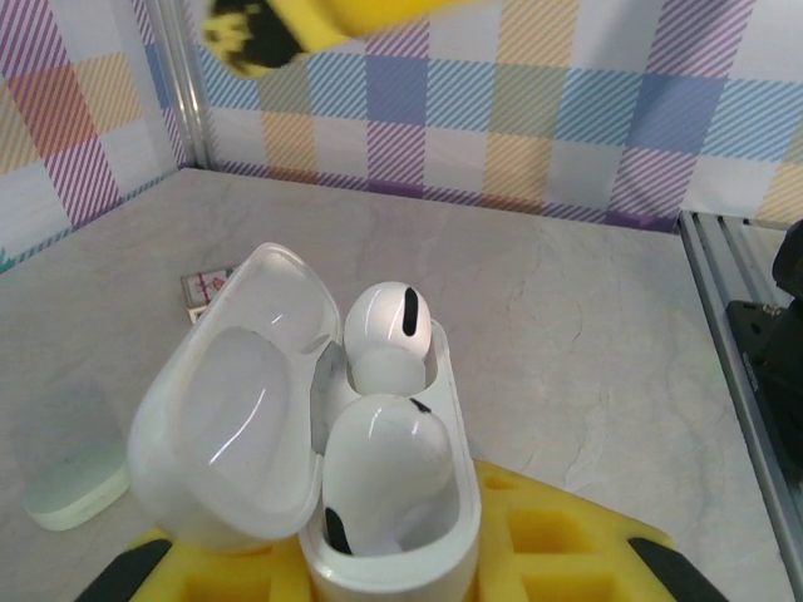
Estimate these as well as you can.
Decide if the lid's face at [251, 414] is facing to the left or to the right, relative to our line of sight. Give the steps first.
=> Normal (right, down, forward): (0.71, -0.65, -0.25)
Result: right
